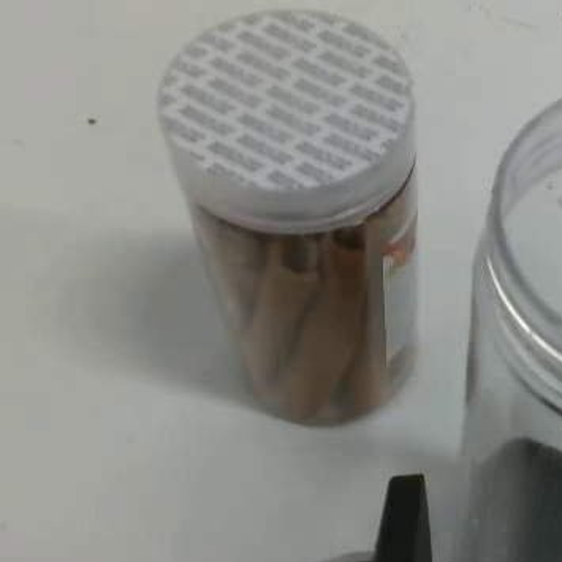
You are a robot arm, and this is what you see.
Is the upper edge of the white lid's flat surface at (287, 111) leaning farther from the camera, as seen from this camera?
yes
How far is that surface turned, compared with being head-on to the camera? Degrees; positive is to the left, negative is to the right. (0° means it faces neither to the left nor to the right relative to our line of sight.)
8
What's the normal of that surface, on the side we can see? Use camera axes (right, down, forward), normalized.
[-0.11, -0.57, -0.81]
